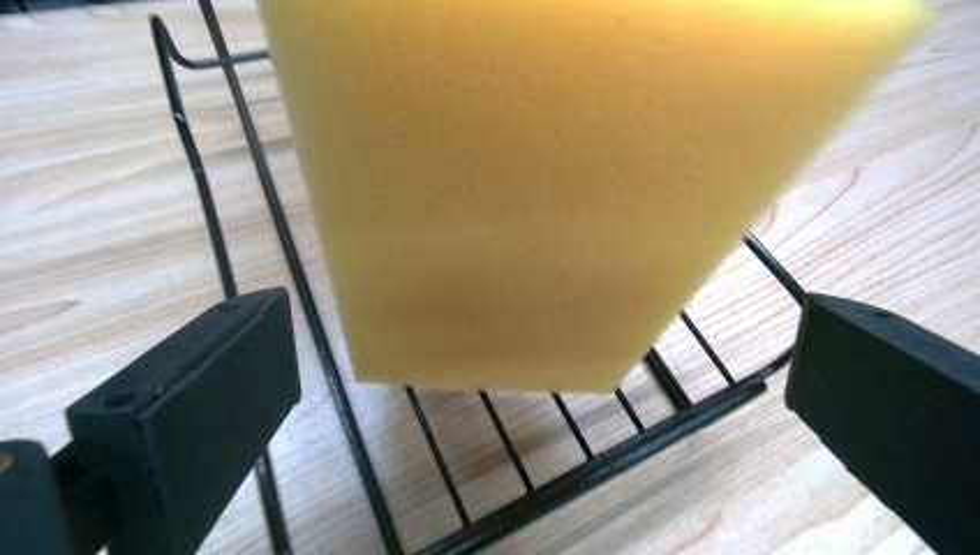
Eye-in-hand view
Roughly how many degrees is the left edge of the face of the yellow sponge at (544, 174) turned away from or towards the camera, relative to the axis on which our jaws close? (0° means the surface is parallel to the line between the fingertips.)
0 degrees
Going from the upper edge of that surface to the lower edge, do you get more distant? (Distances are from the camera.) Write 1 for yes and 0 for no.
1
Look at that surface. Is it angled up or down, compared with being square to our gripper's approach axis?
Down
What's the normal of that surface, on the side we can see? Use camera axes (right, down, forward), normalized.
(-0.01, 0.82, -0.57)
